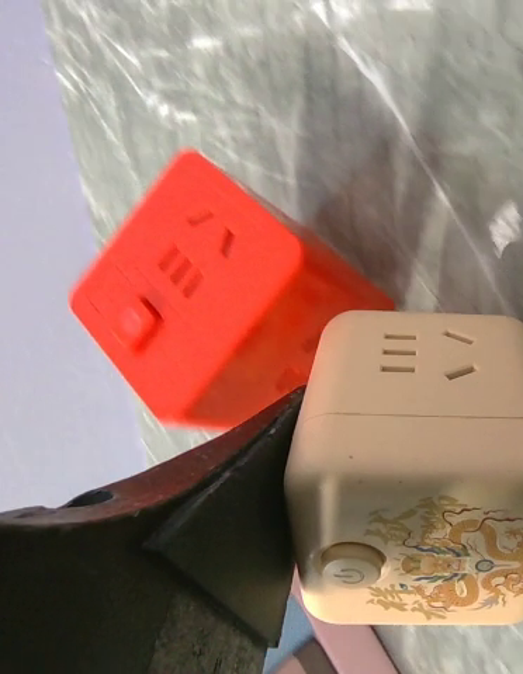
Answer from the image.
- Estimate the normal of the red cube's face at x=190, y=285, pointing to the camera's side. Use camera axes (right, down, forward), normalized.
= x=-0.59, y=-0.21, z=-0.78
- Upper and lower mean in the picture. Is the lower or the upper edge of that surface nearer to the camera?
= lower
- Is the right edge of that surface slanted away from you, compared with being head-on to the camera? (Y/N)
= N
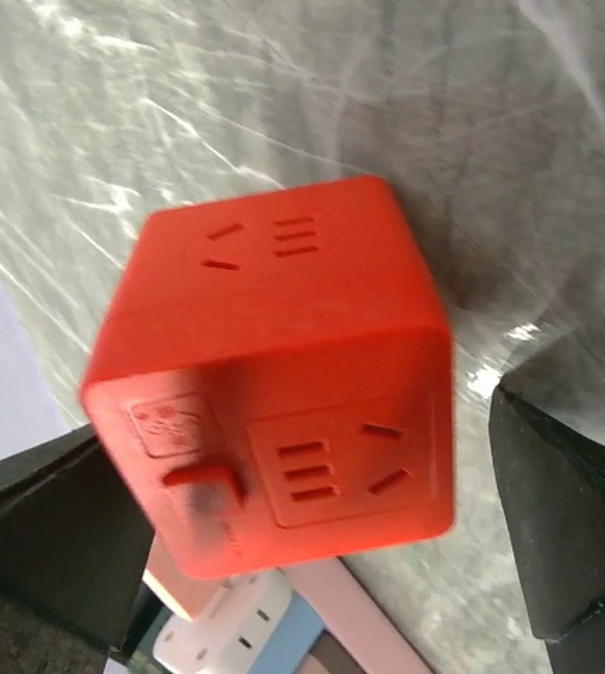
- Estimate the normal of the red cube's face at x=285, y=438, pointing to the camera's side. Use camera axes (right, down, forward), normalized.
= x=0.05, y=0.55, z=-0.84
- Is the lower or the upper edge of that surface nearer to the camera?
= upper
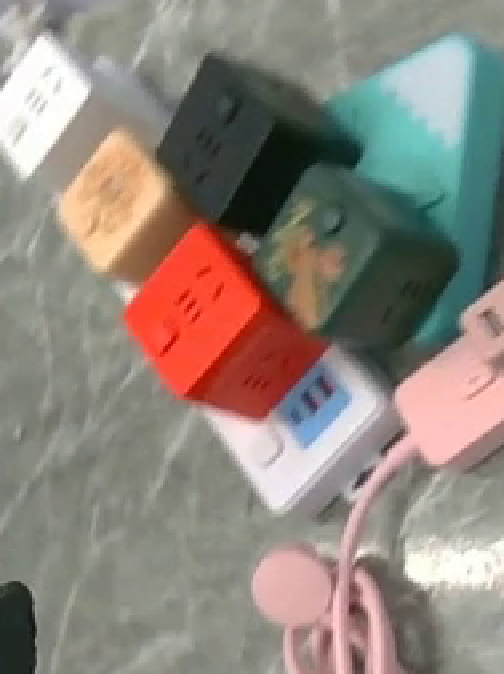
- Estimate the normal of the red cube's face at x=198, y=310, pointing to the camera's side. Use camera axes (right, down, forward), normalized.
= x=-0.59, y=-0.25, z=-0.77
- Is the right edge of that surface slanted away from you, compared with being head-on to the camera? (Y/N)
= N
